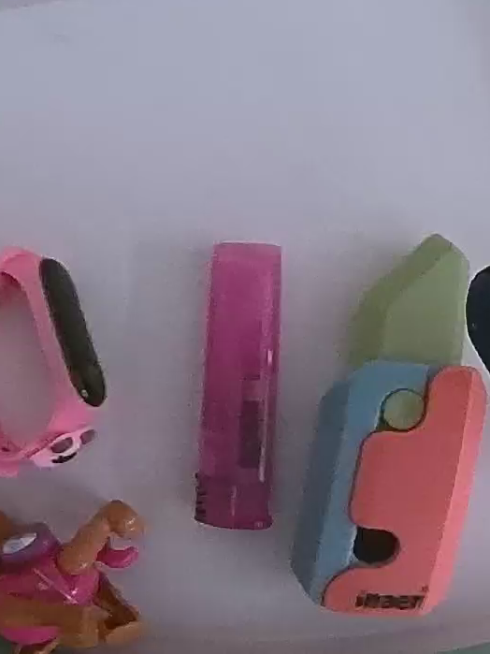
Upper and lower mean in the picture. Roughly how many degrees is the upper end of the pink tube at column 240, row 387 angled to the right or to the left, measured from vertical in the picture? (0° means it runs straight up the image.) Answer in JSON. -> {"direction": "right", "degrees": 2}
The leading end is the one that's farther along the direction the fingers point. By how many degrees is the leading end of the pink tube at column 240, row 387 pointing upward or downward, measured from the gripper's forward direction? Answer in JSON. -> {"direction": "up", "degrees": 50}
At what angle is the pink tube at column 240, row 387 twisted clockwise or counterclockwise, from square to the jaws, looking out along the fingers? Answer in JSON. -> {"direction": "CW", "degrees": 2}
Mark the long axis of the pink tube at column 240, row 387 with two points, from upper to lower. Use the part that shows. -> column 244, row 242 and column 235, row 530
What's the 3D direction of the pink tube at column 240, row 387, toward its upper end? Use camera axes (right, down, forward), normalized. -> (0.02, -1.00, 0.04)
